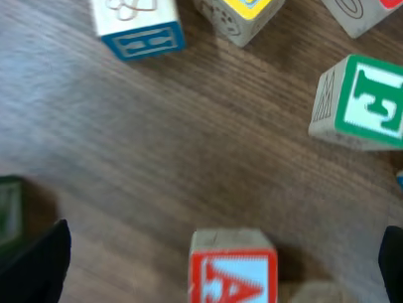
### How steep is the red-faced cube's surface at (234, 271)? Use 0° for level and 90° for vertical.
1°

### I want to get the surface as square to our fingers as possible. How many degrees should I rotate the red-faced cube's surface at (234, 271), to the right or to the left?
turn it 4° to the left

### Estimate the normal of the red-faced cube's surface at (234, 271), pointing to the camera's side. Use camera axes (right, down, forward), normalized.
x=-0.02, y=-0.03, z=-1.00

